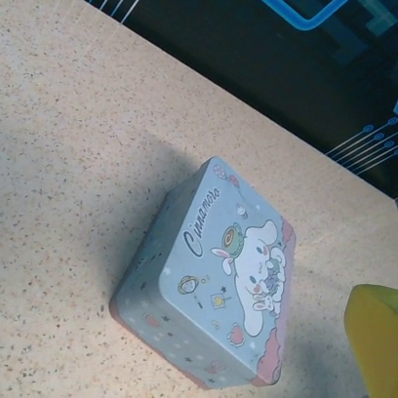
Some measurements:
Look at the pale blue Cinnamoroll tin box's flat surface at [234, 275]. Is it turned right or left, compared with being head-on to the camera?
Right.

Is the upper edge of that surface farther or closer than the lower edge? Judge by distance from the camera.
Farther.

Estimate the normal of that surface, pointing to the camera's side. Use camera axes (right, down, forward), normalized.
x=0.66, y=-0.42, z=-0.63

